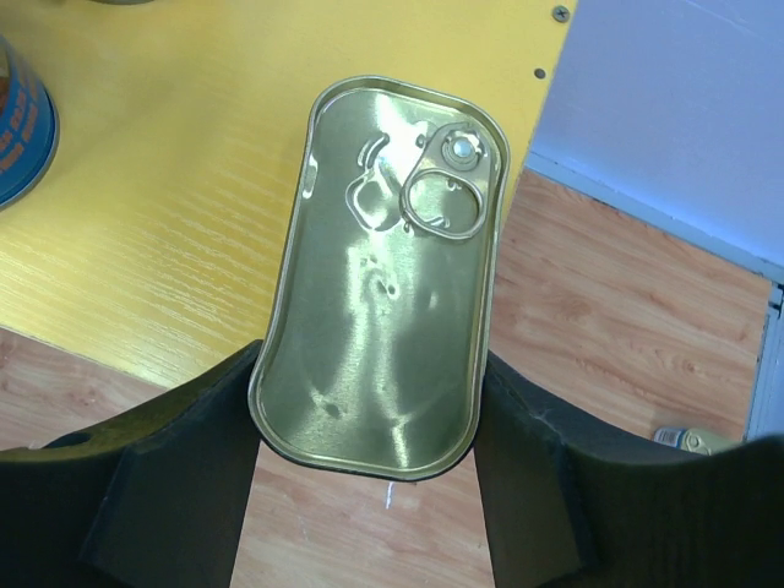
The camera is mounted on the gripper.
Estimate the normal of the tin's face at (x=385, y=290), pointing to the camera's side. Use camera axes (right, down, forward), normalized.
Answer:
(0.07, -0.24, -0.97)
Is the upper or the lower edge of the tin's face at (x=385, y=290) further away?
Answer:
upper
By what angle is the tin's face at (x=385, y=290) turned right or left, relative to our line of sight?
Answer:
4 degrees right
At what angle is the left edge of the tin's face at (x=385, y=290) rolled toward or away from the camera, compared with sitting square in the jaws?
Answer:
4 degrees toward
